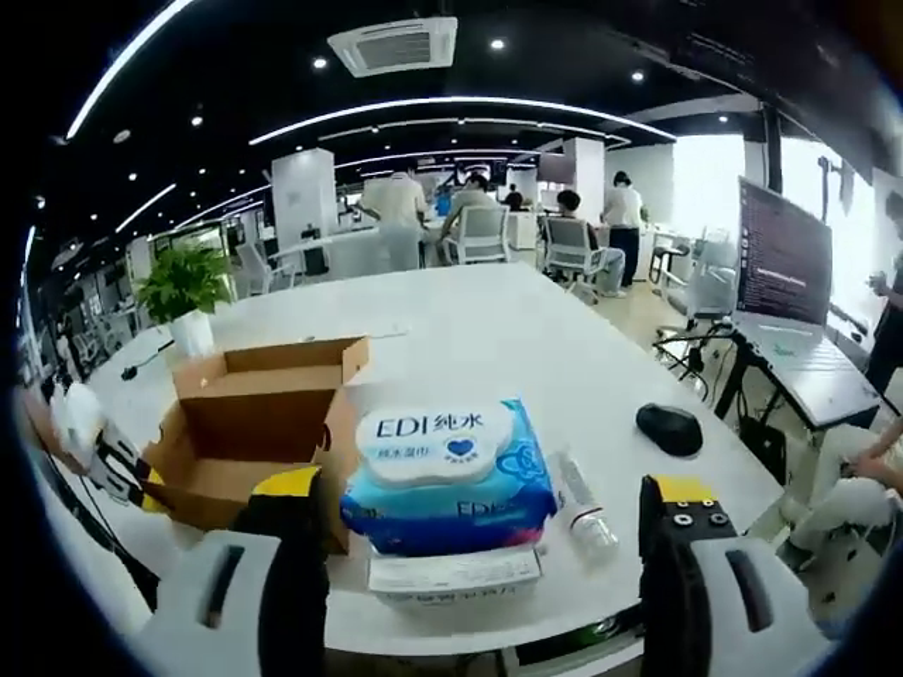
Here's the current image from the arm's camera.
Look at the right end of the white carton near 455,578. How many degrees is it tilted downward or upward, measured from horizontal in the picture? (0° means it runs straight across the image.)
4° up

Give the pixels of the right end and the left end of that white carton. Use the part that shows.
540,566 and 368,578

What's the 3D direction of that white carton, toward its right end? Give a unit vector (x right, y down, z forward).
x=1.00, y=-0.05, z=0.03

